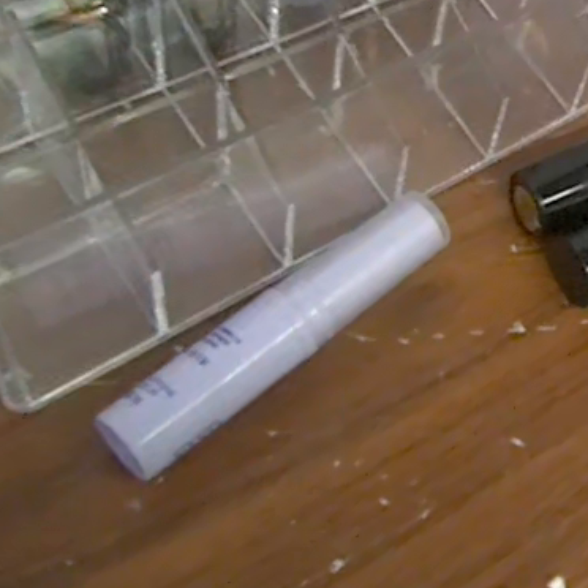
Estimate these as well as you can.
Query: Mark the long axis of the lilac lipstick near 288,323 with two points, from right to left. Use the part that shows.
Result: 438,209 and 113,456
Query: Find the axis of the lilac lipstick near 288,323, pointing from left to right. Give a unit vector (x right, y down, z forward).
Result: [0.78, -0.57, 0.24]
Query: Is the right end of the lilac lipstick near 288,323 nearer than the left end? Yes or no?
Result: No.
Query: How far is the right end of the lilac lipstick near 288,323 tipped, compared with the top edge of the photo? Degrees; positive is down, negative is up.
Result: -37
